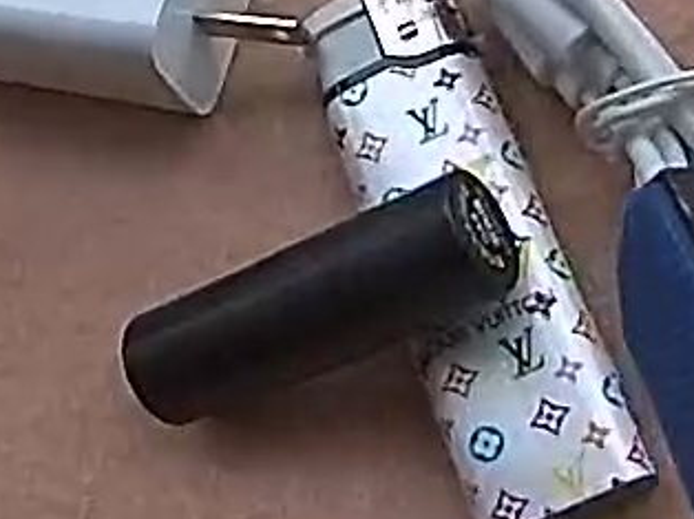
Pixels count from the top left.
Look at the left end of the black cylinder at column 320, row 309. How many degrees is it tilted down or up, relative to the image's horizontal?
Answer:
down by 23°
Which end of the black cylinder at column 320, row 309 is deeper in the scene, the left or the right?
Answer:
the left end
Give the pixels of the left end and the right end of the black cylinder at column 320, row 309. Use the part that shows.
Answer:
column 126, row 385 and column 510, row 225
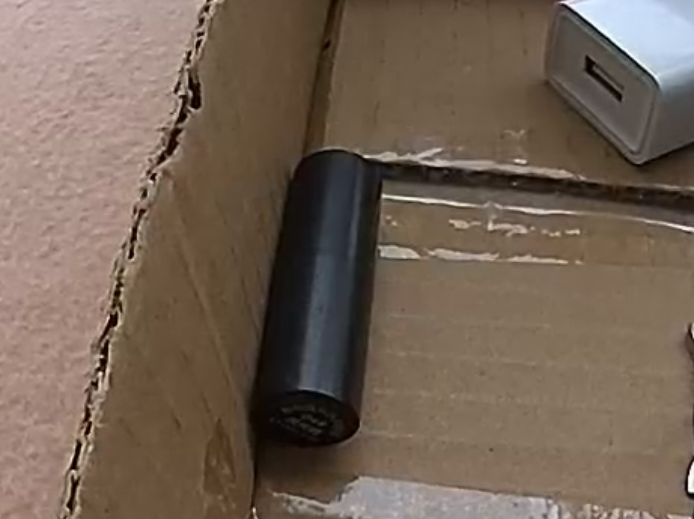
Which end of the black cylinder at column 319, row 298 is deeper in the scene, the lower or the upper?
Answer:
the upper end
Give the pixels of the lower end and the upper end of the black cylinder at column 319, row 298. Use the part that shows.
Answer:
column 301, row 448 and column 338, row 149
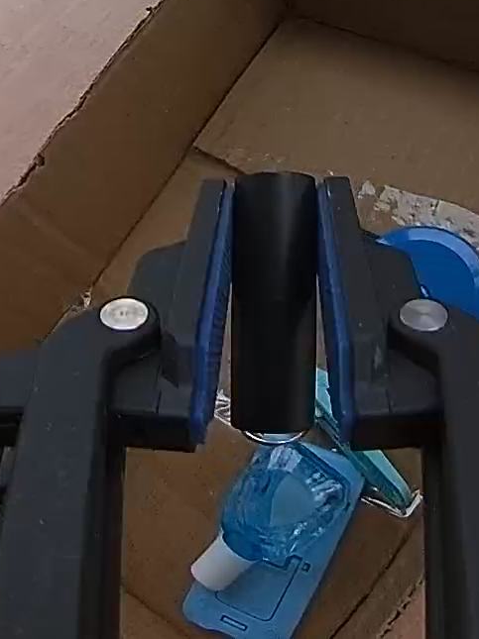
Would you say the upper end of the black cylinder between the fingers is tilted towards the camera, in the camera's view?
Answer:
yes
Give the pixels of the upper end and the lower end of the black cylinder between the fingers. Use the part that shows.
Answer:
column 274, row 173 and column 274, row 436
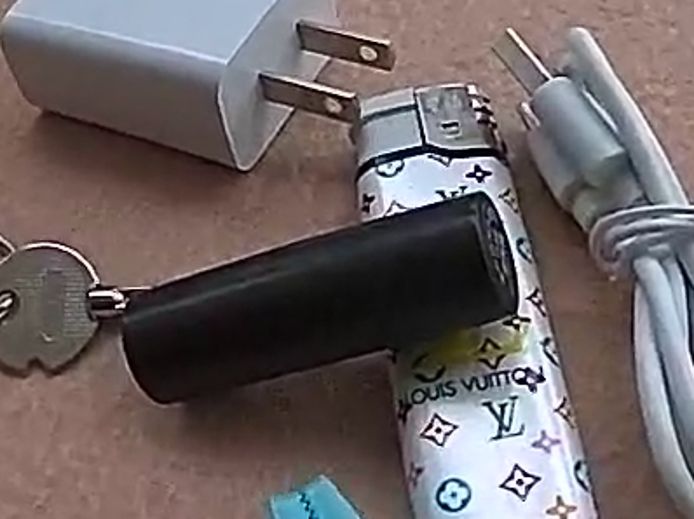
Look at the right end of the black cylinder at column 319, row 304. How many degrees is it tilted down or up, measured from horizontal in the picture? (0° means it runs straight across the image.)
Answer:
up by 17°
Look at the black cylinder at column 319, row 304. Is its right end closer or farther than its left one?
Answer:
closer
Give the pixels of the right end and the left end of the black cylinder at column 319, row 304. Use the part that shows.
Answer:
column 510, row 246 and column 129, row 364
